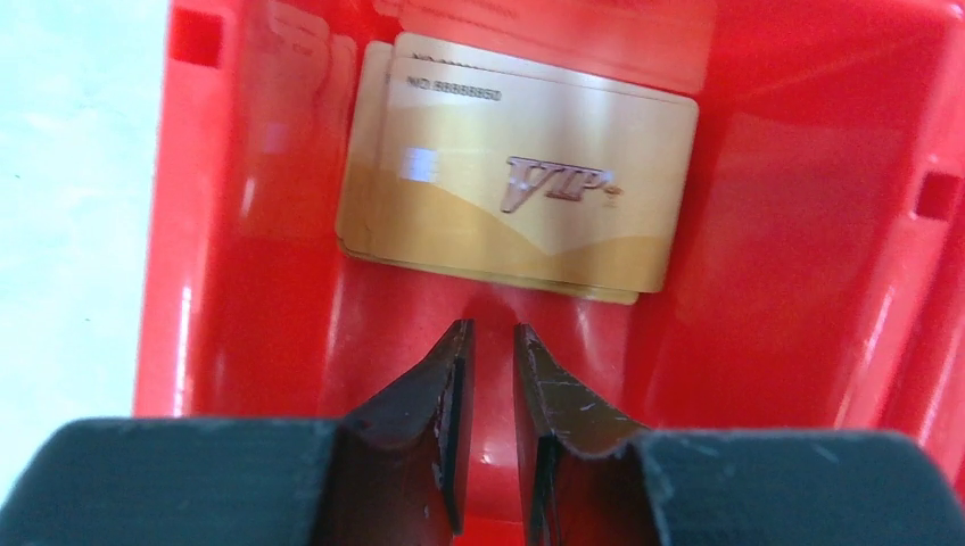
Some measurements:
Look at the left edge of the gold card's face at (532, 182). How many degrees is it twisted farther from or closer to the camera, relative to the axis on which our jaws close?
closer by 4 degrees
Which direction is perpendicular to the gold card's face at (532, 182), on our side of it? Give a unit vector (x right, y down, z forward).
(0.05, 0.20, -0.98)
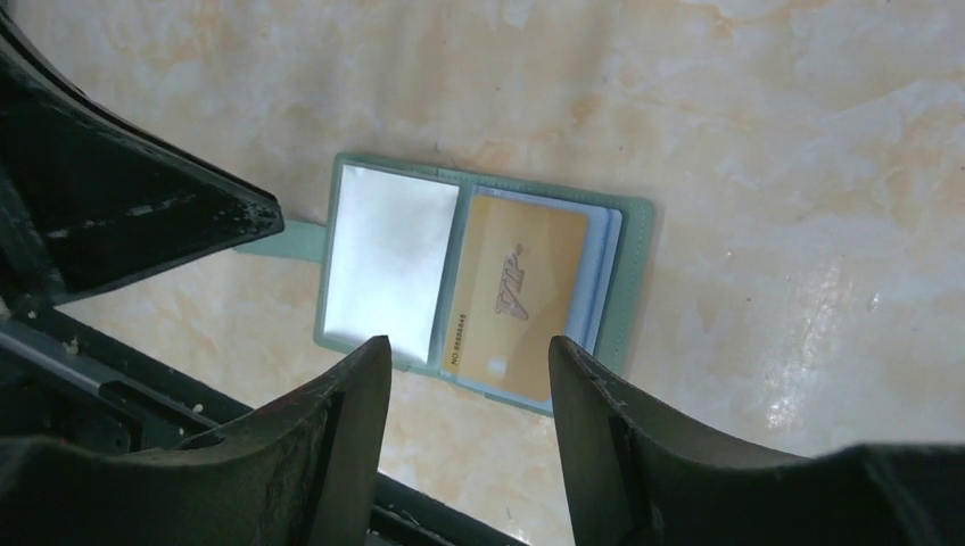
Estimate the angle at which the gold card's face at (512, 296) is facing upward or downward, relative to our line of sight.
down by 6 degrees
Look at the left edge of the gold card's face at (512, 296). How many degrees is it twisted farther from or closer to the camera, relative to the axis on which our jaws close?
farther by 21 degrees
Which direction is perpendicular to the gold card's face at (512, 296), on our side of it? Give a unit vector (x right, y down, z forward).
(-0.35, 0.06, -0.93)
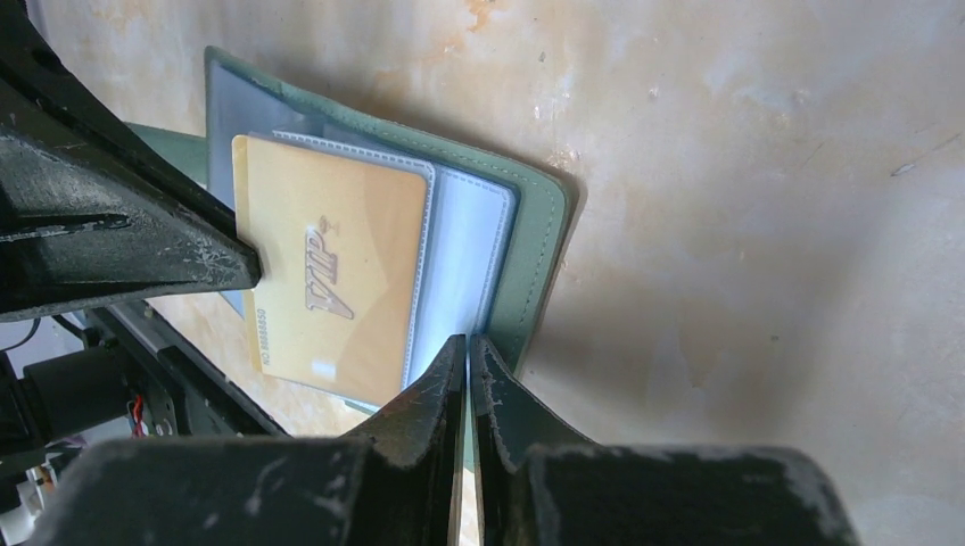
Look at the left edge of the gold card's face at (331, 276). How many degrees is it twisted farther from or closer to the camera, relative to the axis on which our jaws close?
farther by 8 degrees
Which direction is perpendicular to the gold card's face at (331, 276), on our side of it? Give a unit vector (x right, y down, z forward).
(-0.13, 0.44, -0.89)
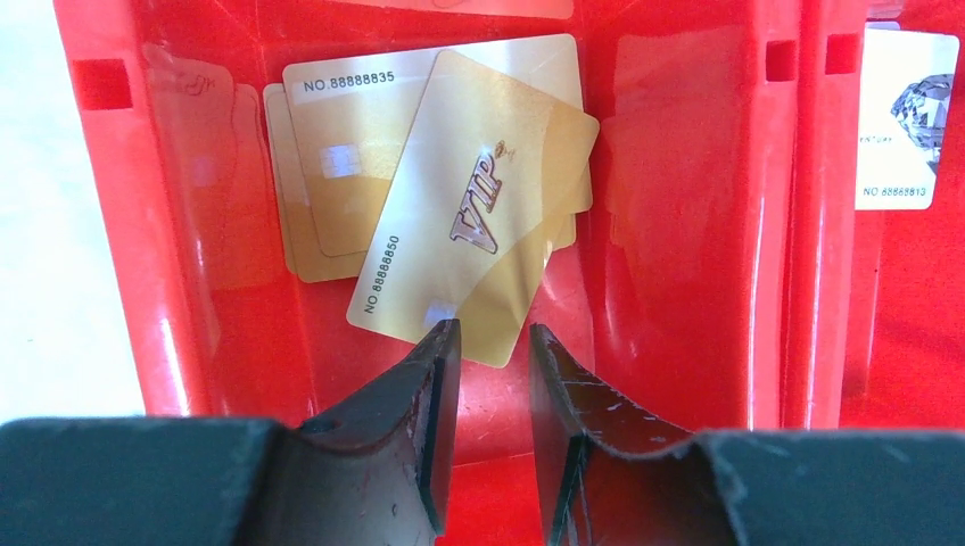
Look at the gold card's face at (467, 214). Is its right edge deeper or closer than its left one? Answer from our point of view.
deeper
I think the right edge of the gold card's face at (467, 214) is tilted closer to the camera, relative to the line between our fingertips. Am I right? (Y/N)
N
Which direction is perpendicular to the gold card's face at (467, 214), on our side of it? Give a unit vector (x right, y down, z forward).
(0.20, 0.19, -0.96)
